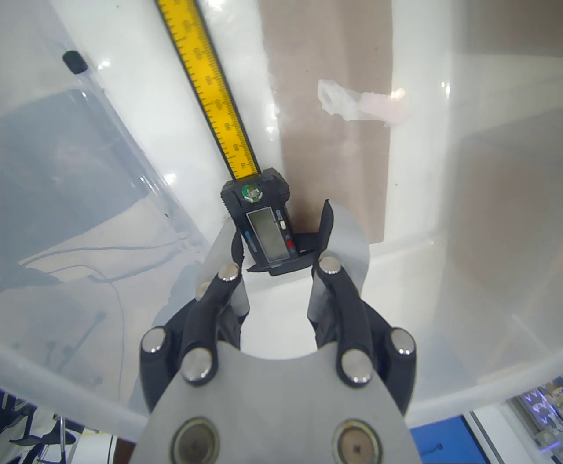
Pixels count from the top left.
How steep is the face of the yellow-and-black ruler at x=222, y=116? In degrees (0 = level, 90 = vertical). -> 5°
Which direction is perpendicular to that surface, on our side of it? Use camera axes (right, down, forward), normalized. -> [0.17, 0.54, -0.82]
